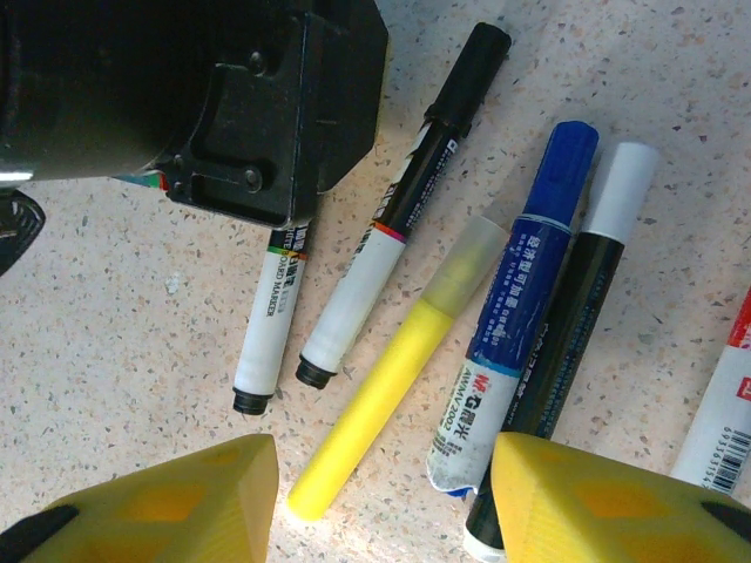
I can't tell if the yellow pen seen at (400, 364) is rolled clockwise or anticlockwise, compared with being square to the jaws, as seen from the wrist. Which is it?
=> clockwise
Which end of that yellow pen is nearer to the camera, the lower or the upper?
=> the upper end
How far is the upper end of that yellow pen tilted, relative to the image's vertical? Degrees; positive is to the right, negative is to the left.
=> 34
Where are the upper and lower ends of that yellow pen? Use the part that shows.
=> (495, 223) and (297, 516)
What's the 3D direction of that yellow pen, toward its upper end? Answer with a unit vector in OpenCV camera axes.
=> [0.54, -0.83, -0.11]
